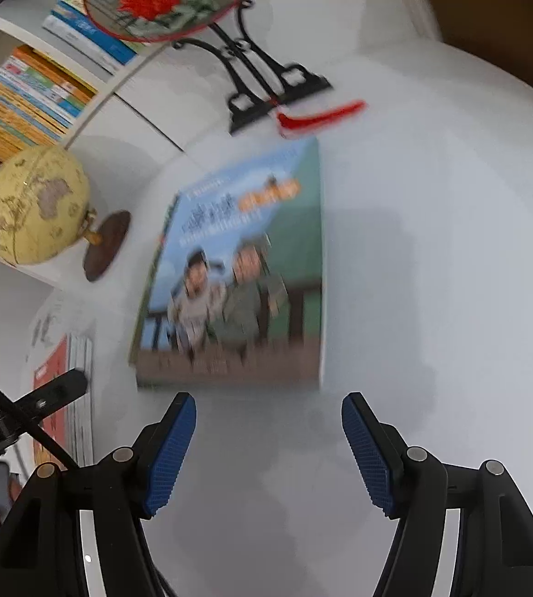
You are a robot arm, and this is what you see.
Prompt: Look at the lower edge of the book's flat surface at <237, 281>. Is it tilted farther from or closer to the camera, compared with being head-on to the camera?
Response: closer

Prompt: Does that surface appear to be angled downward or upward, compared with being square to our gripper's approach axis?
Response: up

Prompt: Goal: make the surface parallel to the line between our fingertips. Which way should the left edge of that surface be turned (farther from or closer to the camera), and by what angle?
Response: turn it 30° closer to the camera

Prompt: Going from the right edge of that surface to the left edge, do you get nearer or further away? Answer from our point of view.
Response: further away

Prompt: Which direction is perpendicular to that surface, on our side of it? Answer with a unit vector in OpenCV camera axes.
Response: [-0.50, -0.38, -0.78]

